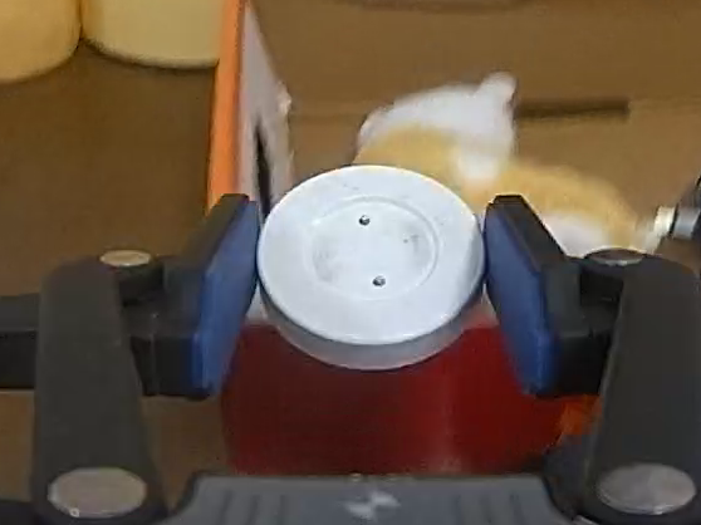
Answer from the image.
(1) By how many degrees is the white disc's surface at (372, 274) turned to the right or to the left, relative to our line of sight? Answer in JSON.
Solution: {"direction": "right", "degrees": 1}
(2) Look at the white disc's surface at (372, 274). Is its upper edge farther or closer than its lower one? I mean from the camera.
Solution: Farther.
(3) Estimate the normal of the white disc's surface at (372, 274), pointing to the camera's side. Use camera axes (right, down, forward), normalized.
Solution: [-0.01, -0.48, -0.88]
